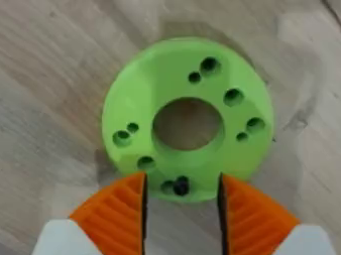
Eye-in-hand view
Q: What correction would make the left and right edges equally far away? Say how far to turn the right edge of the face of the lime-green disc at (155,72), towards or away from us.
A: Turn it 2° away from us.
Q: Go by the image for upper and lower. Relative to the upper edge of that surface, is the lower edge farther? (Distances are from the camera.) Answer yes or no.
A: Yes.
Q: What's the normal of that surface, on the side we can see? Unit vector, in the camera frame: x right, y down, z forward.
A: (0.00, 0.39, -0.92)
